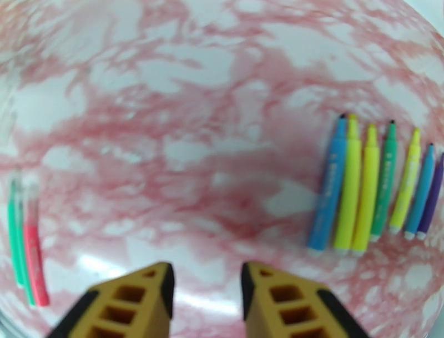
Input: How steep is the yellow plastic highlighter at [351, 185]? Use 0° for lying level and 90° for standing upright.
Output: 0 degrees.
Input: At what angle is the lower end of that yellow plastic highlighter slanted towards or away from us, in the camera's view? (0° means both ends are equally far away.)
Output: 7 degrees towards.
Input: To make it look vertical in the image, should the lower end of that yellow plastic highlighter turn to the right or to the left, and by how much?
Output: Turn it 6 degrees right.
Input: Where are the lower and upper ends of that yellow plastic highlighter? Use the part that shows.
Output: [339, 254] and [353, 114]
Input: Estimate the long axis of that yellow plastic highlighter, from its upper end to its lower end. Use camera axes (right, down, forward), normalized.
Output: (-0.16, 0.98, -0.10)
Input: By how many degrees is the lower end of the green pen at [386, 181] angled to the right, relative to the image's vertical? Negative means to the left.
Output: -8
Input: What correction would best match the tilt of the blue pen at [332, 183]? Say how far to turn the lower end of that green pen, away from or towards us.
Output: Turn it 4 degrees away from us.
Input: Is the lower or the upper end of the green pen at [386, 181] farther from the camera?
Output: Upper.
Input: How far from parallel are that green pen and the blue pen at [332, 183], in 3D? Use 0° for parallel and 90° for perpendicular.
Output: 4 degrees.
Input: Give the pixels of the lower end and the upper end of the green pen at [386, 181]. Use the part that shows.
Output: [373, 241] and [391, 120]
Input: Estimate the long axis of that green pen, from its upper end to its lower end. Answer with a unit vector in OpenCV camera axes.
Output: (-0.30, 0.94, -0.15)
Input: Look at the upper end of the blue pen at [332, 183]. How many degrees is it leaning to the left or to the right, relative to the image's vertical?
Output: 12 degrees right.
